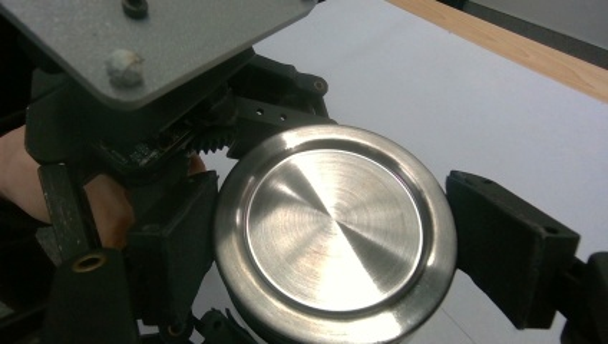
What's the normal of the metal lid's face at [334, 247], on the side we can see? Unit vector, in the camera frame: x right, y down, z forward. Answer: (0.09, -0.42, -0.90)
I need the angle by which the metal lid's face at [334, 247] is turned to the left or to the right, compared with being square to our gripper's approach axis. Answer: right by 7 degrees
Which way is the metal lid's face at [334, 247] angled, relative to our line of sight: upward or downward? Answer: up
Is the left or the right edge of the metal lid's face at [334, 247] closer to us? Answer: left
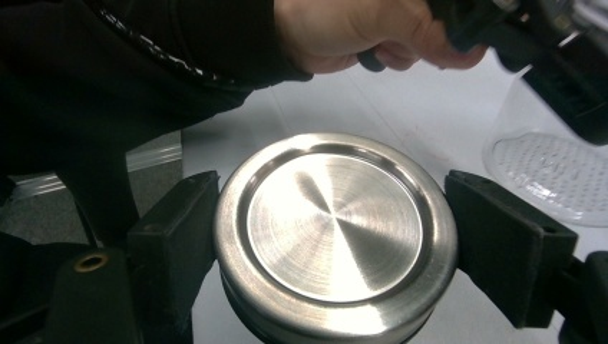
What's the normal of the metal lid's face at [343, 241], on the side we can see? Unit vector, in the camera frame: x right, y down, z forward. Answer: (-0.04, -0.61, -0.79)
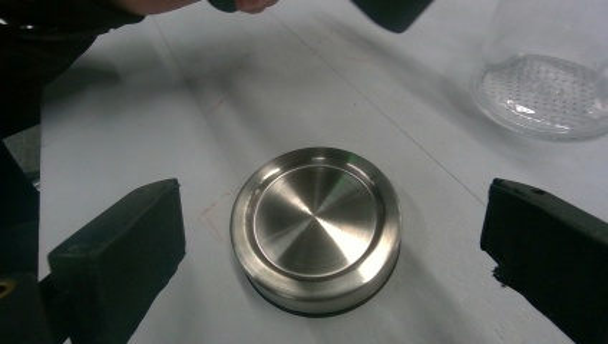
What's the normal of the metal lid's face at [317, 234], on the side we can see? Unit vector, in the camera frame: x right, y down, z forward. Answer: (-0.13, -0.56, -0.81)
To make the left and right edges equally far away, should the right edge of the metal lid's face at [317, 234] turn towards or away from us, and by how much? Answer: turn it away from us by 6 degrees
